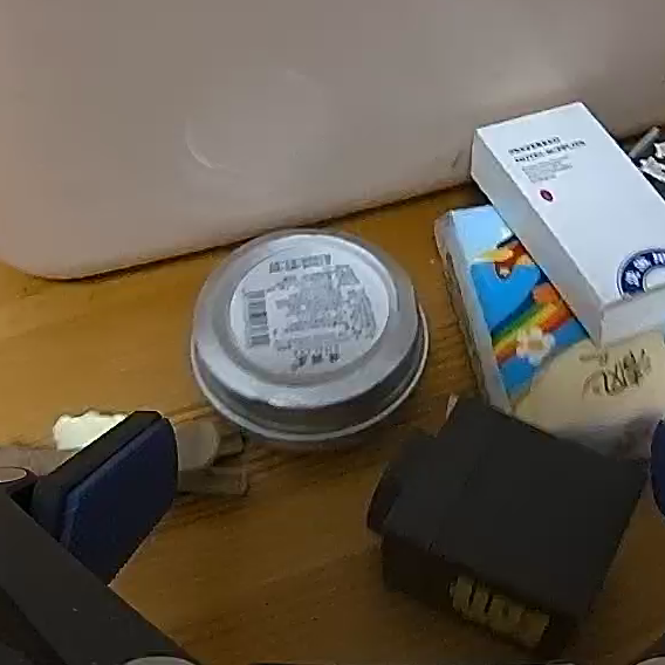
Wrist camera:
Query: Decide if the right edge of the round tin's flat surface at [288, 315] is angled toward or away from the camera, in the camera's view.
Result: toward
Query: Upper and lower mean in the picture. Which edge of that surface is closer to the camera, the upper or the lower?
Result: lower
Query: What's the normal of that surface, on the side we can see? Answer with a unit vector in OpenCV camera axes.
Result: x=-0.08, y=-0.56, z=-0.82
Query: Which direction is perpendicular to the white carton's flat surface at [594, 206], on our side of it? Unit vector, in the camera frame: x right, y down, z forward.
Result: x=-0.02, y=-0.60, z=-0.80
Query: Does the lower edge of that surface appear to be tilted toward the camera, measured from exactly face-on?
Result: yes
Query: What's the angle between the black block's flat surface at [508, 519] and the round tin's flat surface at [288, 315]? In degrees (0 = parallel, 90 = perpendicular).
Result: 5°
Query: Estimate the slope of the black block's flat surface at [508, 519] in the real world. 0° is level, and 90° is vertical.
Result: 5°
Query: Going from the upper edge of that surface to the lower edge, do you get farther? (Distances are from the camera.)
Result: no
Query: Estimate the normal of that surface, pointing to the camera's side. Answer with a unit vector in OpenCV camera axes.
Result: x=-0.03, y=-0.51, z=-0.86
